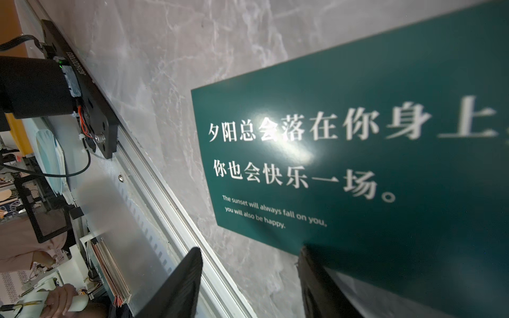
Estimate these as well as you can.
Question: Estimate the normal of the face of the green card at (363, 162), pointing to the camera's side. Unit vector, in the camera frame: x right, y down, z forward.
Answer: x=-0.56, y=0.28, z=-0.78

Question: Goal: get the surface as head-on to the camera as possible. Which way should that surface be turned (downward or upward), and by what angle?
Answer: Turn it 17 degrees up

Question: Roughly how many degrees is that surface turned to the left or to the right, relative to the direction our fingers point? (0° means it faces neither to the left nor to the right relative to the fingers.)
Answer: 35 degrees left

